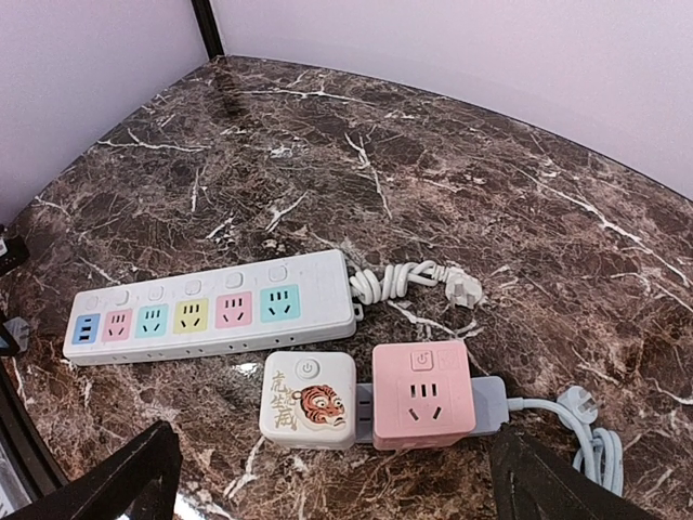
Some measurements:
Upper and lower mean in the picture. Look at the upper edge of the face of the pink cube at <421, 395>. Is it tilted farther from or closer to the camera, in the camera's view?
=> farther from the camera
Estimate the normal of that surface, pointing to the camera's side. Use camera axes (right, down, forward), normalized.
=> x=-0.05, y=-0.57, z=-0.82
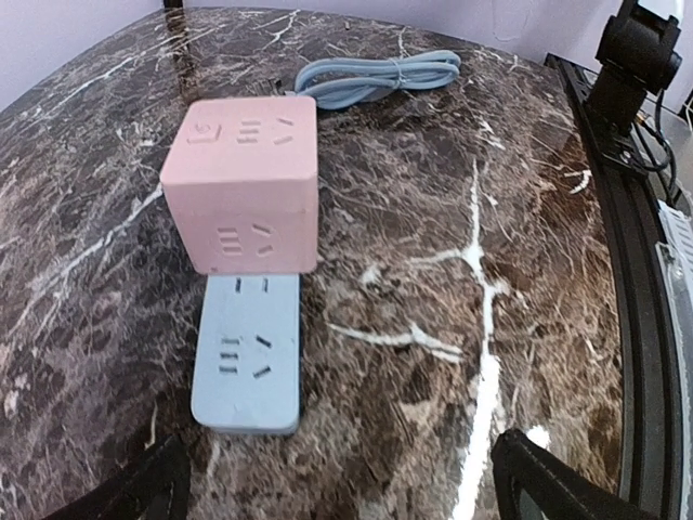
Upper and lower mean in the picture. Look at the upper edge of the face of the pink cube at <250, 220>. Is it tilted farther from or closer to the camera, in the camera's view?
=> closer to the camera
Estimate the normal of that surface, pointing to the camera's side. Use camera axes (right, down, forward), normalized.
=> x=0.06, y=0.80, z=-0.60
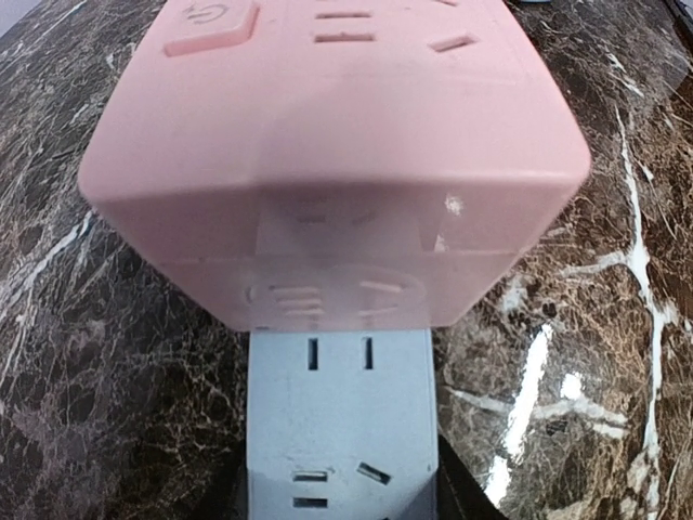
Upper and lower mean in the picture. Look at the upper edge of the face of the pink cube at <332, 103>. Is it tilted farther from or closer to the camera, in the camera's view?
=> farther from the camera
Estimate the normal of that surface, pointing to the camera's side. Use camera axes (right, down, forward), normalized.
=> x=0.00, y=-0.35, z=-0.94
